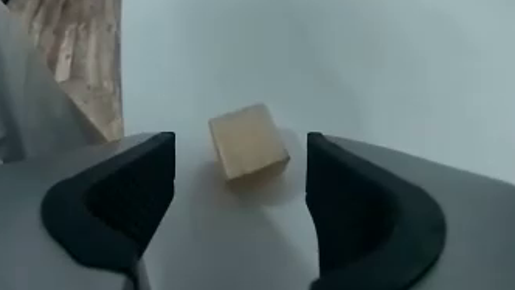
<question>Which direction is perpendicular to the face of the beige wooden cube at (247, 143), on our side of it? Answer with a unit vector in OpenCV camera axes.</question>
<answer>(0.06, -0.35, -0.93)</answer>
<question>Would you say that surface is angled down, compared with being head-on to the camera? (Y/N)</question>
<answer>N</answer>
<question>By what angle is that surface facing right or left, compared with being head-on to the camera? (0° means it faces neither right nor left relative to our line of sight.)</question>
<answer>Right by 2°</answer>
